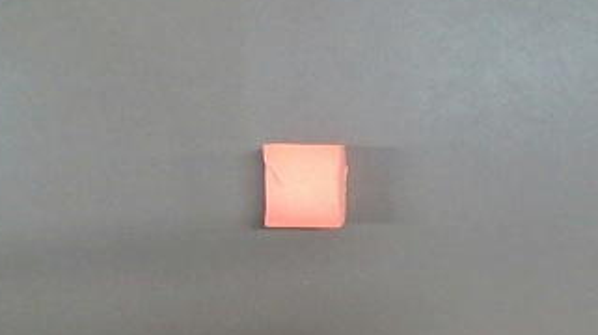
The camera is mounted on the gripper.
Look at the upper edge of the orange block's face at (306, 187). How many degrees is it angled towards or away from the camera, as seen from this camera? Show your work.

Normal (right, down, forward): (-0.17, -0.04, -0.98)
Result: 1 degree away from the camera.

